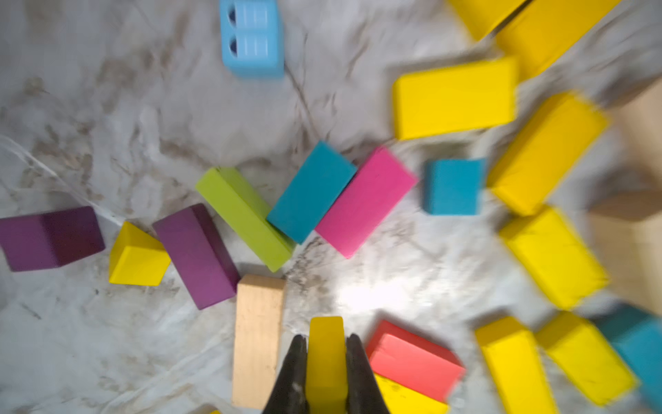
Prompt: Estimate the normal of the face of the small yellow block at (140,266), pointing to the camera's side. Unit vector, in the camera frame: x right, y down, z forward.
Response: (0.52, 0.51, -0.68)

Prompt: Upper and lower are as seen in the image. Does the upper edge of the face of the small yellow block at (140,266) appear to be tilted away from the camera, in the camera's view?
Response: No.

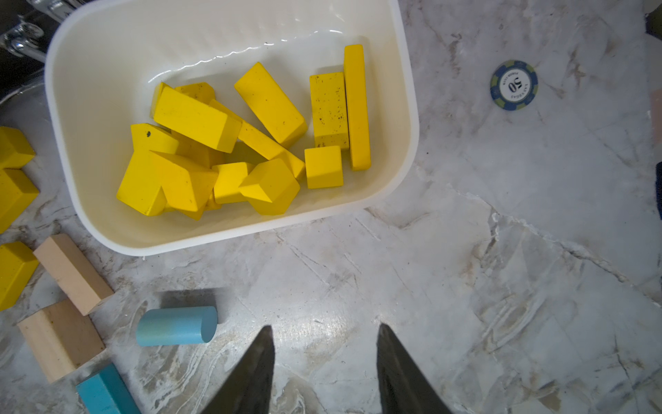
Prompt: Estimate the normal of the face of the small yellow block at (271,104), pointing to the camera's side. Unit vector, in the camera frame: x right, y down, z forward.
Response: (-0.01, 0.09, -1.00)

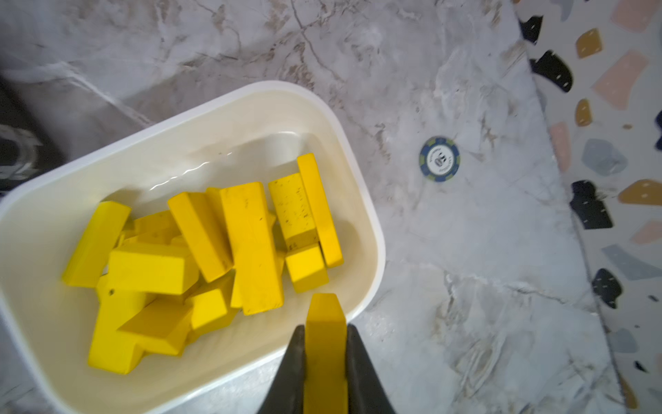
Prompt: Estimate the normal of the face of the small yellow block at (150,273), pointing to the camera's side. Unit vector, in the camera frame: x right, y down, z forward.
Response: (0.10, 0.06, -0.99)

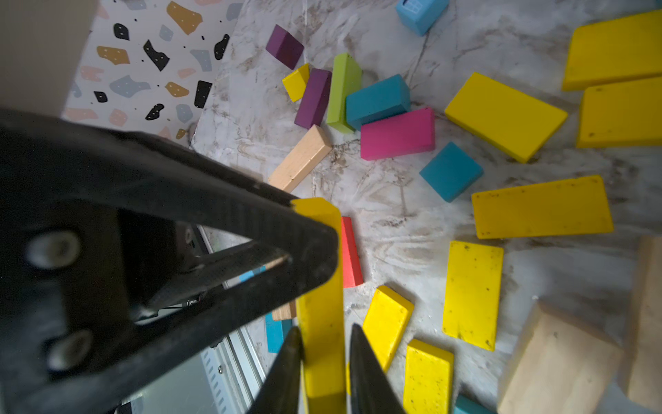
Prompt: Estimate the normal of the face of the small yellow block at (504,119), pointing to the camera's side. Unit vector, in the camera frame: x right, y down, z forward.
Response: (-0.60, -0.06, -0.80)

